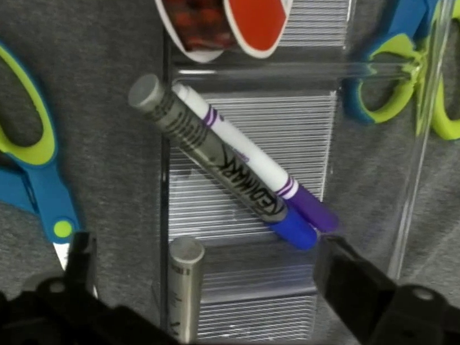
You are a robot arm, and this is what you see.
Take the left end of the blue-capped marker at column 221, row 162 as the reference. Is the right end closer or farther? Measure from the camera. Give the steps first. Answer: Ends: right column 312, row 247; left column 135, row 82
Axis, left to right (right, down, forward): (0.45, 0.43, 0.78)
Result: farther
